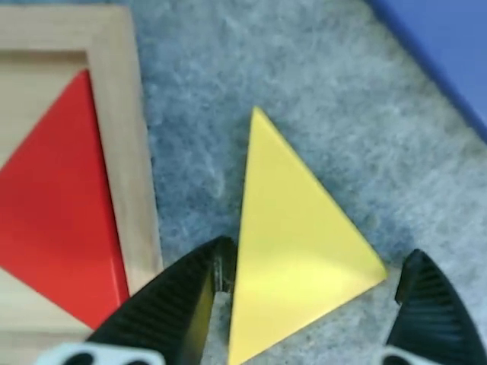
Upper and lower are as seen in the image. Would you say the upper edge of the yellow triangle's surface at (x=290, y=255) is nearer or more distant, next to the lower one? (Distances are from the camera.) Nearer.
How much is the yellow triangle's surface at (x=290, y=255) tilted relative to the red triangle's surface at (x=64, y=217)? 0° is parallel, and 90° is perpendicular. 3 deg.
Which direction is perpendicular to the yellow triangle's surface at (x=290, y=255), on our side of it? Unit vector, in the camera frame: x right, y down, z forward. [-0.07, 0.34, -0.94]
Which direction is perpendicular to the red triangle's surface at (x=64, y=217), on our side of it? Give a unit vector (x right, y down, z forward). [-0.04, 0.38, -0.92]
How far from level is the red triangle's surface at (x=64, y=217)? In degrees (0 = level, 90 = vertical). 0 deg.
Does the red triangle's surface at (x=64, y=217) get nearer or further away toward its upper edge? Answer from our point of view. Nearer.
